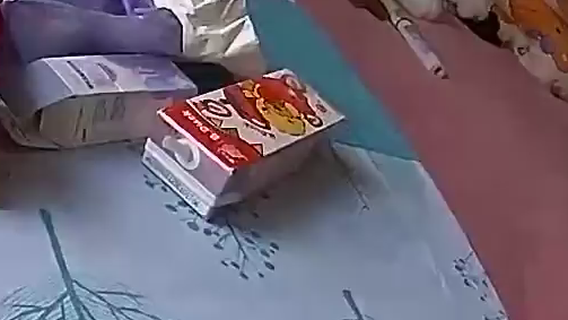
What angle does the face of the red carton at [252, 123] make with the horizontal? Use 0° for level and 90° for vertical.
1 degree
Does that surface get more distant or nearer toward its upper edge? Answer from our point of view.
more distant
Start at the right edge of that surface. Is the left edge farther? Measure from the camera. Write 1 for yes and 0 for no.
0
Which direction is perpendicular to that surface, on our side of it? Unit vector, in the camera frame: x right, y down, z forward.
(0.45, -0.73, -0.52)
